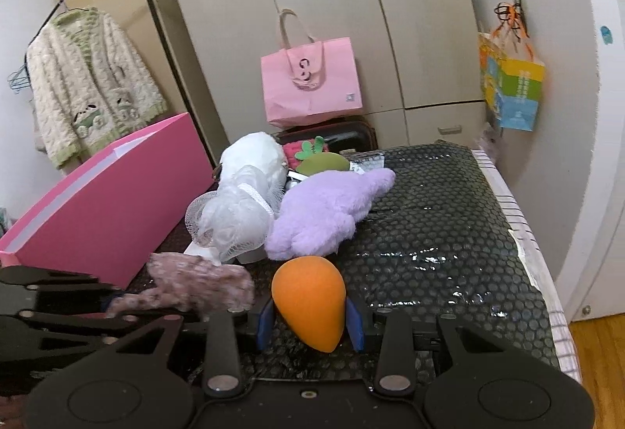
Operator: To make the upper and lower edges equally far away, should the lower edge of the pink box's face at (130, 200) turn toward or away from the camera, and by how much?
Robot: turn it away from the camera by 6°
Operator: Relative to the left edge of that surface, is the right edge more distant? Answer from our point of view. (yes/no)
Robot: yes
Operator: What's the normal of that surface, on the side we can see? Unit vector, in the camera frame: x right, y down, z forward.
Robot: (0.95, -0.04, -0.32)
